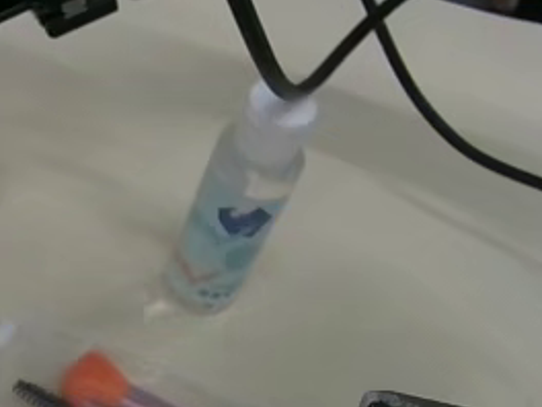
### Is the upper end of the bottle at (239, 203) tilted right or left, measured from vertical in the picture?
right

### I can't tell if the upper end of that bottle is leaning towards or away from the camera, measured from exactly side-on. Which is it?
towards

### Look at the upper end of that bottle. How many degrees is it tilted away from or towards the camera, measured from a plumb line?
away by 4 degrees

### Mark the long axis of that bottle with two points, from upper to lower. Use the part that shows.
(291, 92) and (189, 308)

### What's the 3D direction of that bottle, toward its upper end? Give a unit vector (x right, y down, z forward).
x=0.38, y=-0.80, z=-0.46

